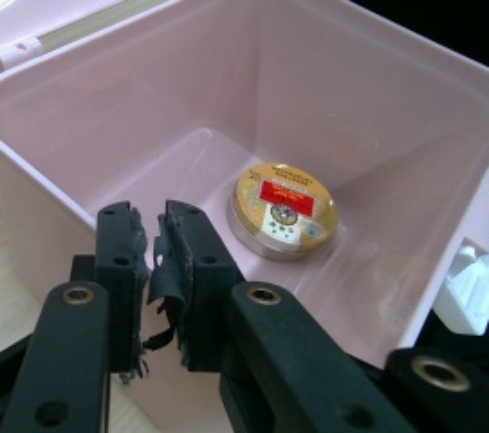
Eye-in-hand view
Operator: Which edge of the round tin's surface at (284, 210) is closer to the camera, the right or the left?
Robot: The left edge.
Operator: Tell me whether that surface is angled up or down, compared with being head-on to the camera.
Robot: Up.
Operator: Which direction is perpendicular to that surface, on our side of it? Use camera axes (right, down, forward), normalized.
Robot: x=0.33, y=-0.56, z=-0.76
